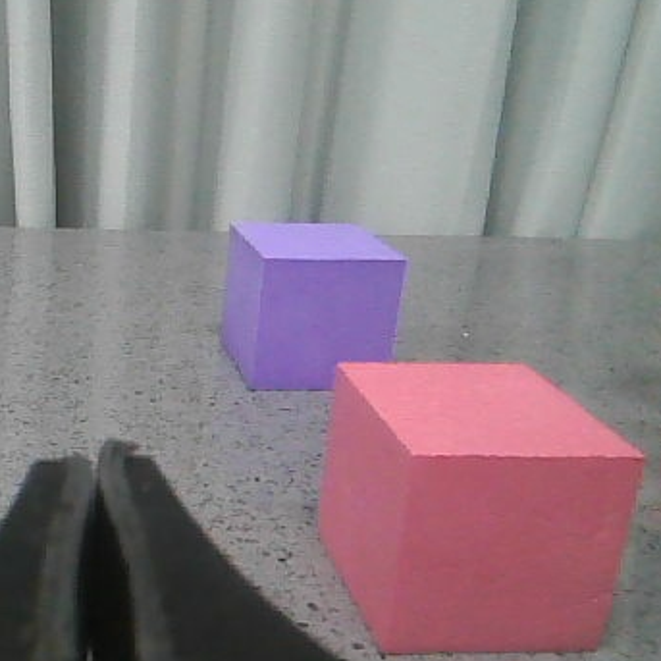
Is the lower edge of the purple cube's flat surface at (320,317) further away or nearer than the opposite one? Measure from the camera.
Further away

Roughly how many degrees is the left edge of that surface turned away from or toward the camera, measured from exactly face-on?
18 degrees toward the camera

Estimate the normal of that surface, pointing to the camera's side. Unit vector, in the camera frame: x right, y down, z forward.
x=0.30, y=0.36, z=-0.88

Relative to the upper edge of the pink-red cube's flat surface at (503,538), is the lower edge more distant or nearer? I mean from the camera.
More distant

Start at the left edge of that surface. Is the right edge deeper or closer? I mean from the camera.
Deeper

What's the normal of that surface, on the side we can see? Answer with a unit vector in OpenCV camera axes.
x=0.27, y=0.35, z=-0.90

